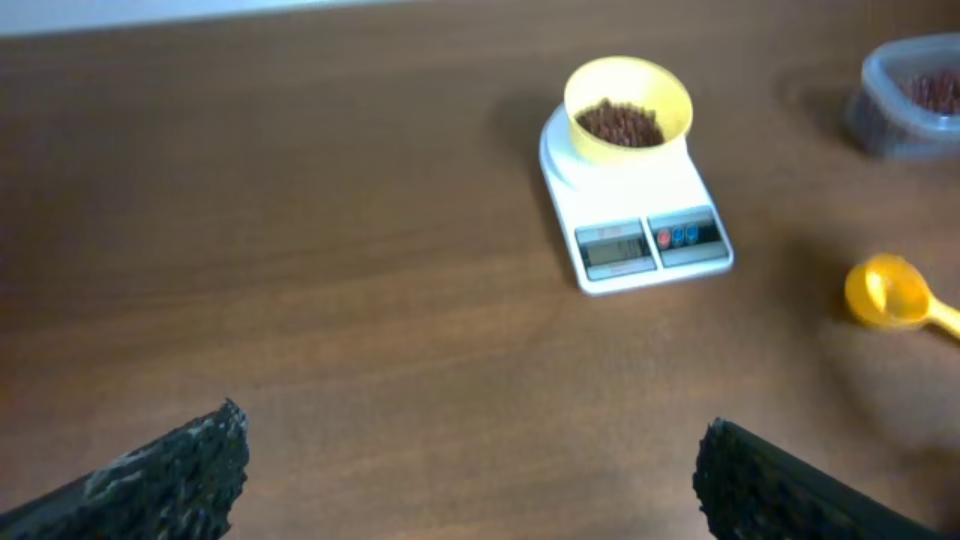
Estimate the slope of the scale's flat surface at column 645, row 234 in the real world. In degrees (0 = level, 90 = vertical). 7 deg.
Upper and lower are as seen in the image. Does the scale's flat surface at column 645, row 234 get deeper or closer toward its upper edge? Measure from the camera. Deeper.
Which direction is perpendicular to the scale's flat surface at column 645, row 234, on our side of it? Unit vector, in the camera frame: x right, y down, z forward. x=0.05, y=-0.35, z=-0.93
